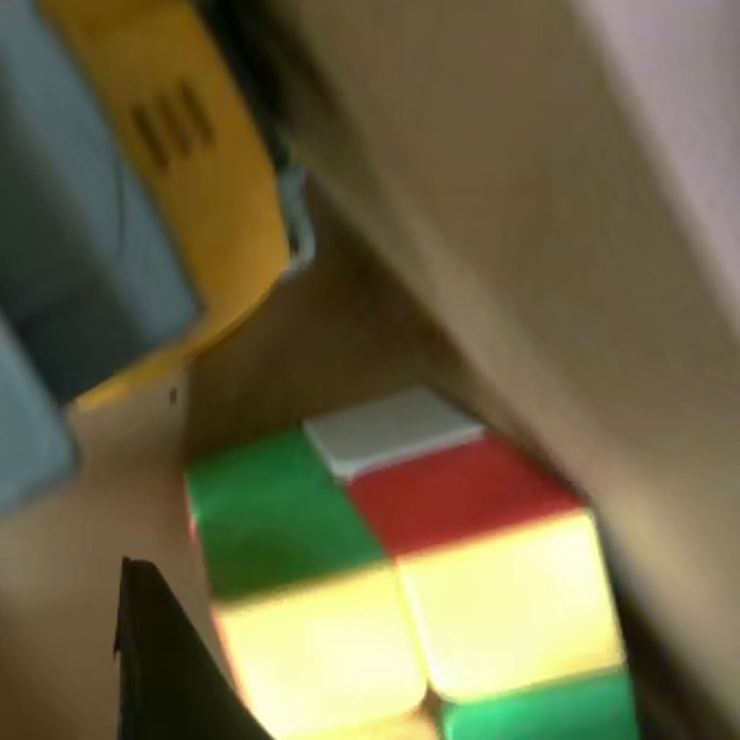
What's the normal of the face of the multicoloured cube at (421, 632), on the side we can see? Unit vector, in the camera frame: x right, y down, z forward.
x=0.31, y=0.26, z=-0.92
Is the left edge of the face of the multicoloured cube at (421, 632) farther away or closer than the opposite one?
Closer
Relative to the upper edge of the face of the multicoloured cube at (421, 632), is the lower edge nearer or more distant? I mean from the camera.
More distant
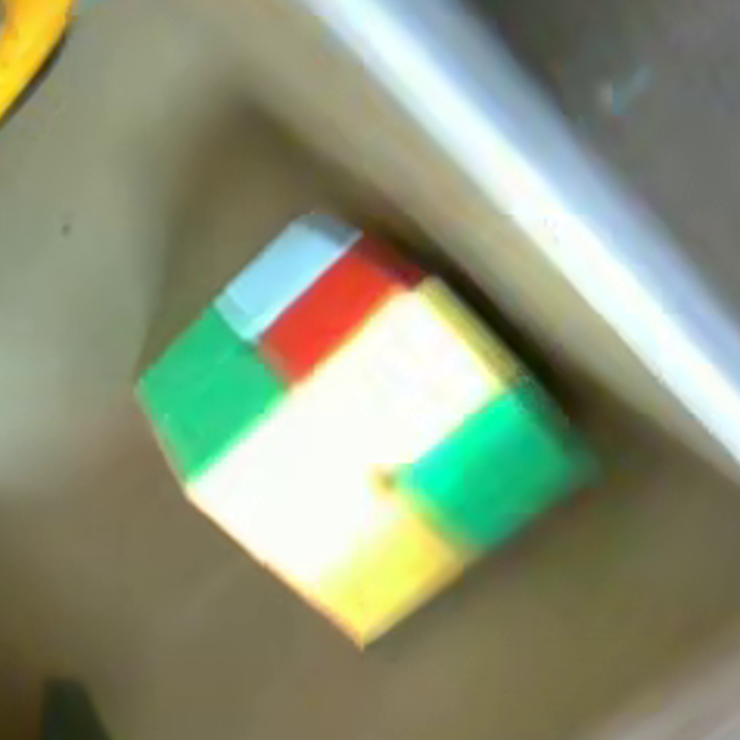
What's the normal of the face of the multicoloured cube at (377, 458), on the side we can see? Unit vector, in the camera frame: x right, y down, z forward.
x=0.34, y=0.40, z=-0.85
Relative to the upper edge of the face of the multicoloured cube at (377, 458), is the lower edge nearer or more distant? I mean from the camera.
More distant
